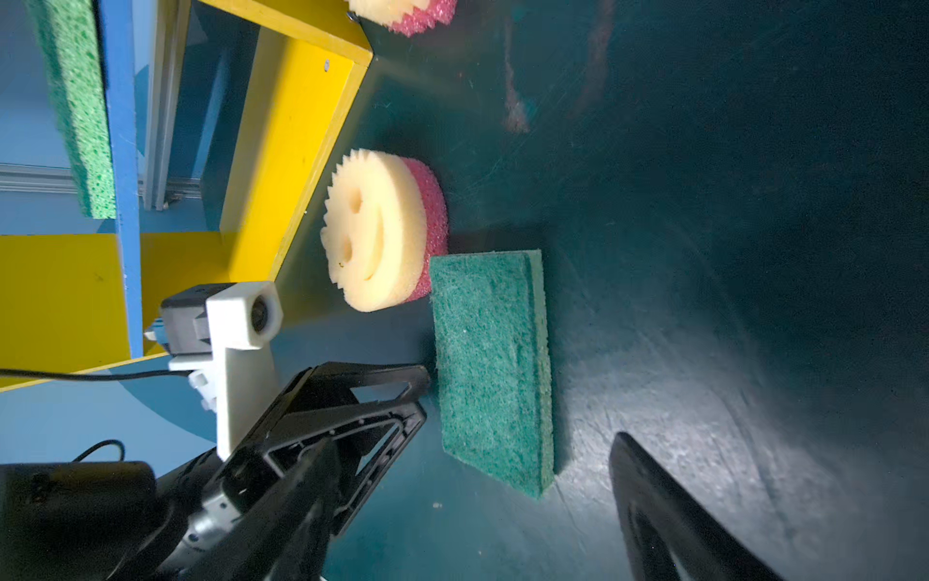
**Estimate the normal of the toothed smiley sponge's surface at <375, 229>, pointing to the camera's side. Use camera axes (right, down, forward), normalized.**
x=-0.65, y=0.13, z=-0.74

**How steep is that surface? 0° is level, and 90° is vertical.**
2 deg.

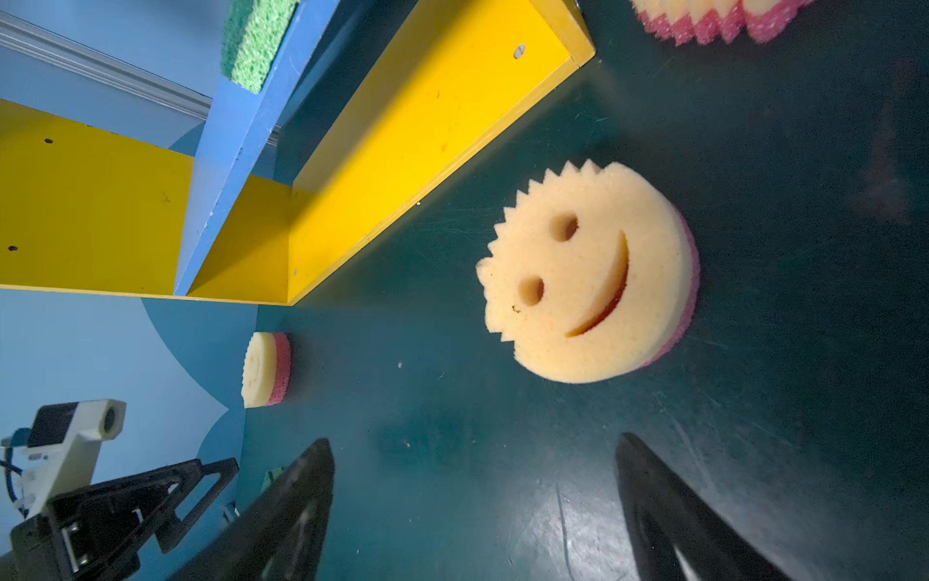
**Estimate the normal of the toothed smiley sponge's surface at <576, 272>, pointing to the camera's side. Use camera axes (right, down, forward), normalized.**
x=-0.69, y=-0.10, z=-0.71

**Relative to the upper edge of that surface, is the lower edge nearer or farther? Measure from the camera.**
Nearer.

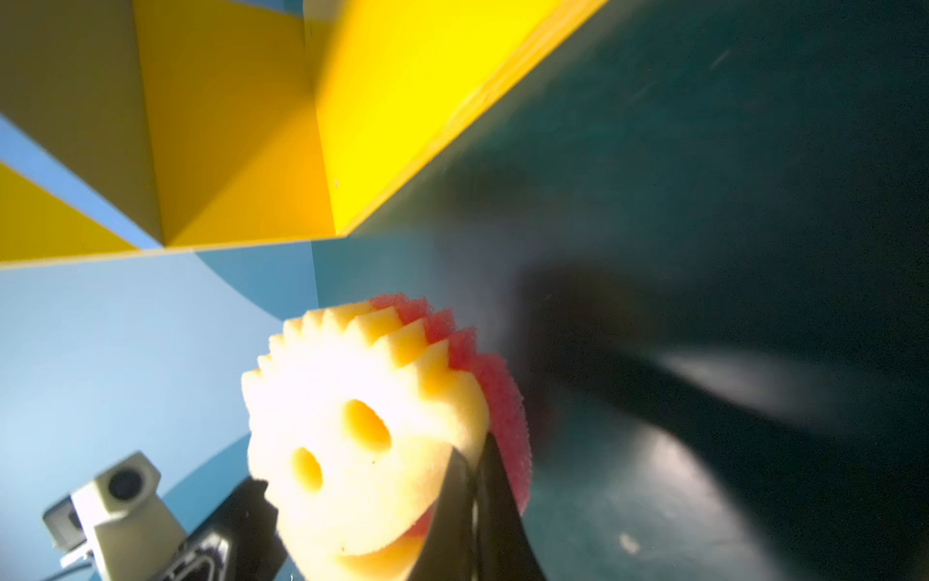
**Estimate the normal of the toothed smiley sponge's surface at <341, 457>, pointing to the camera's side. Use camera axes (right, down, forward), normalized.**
x=-0.47, y=0.12, z=-0.88

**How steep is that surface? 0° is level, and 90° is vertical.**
28 deg.

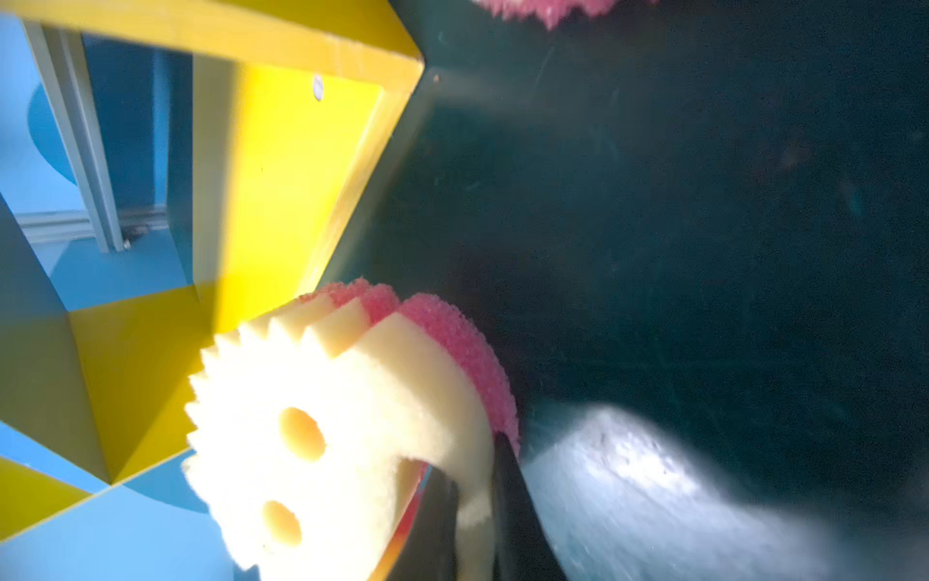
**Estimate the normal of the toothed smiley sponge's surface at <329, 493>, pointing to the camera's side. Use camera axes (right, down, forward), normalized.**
x=-0.35, y=0.27, z=-0.90

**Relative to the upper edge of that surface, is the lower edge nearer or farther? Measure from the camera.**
Farther.

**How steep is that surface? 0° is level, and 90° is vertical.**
21 deg.

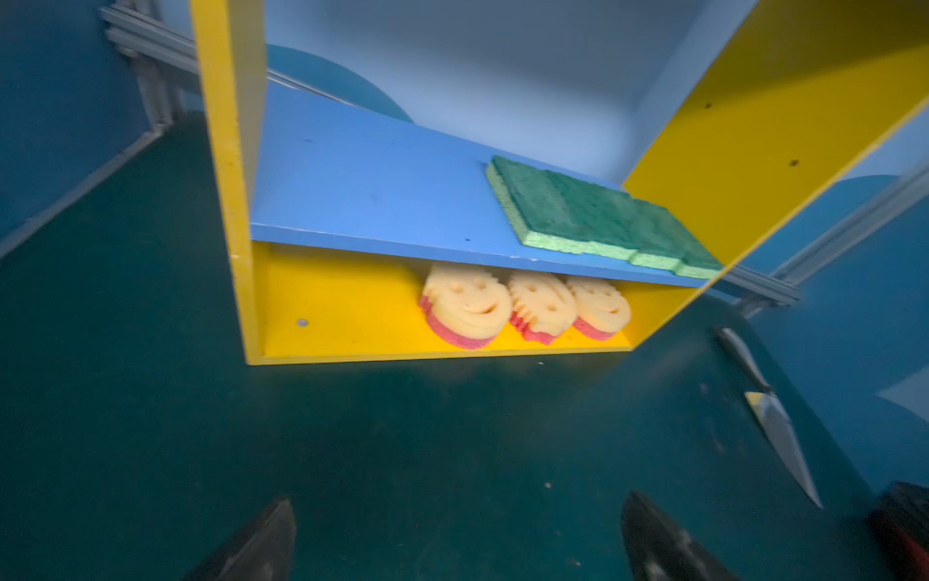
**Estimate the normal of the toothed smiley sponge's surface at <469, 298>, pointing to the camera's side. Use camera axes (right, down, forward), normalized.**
x=0.38, y=-0.58, z=-0.72

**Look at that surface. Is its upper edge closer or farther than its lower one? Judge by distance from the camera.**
Farther.

